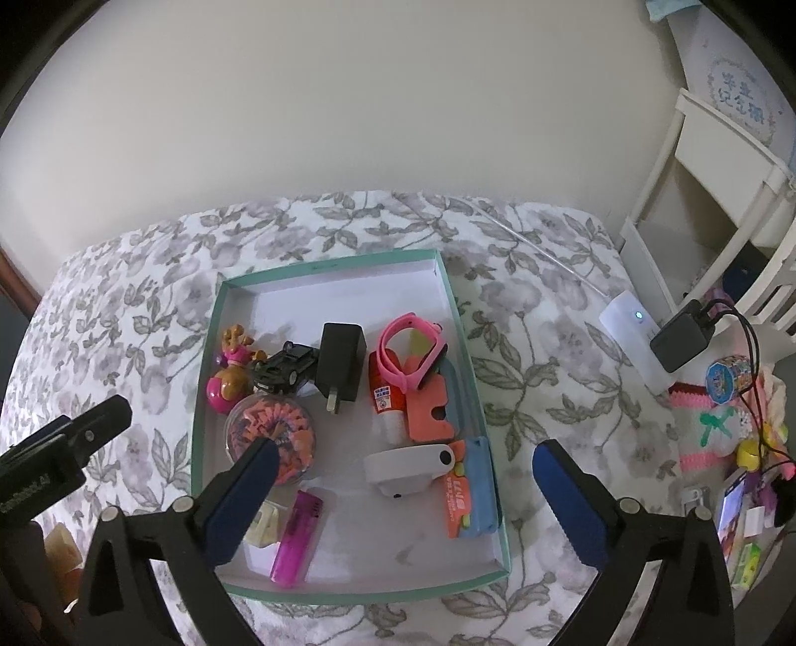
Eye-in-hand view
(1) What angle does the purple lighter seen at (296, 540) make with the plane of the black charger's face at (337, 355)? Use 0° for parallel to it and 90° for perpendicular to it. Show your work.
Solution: Ends: upper (313, 495); lower (279, 585)
Axis, lower to upper (right, down, forward): (0.33, -0.80, 0.50)
Other normal: (-0.01, -0.46, -0.89)
Result: 4°.
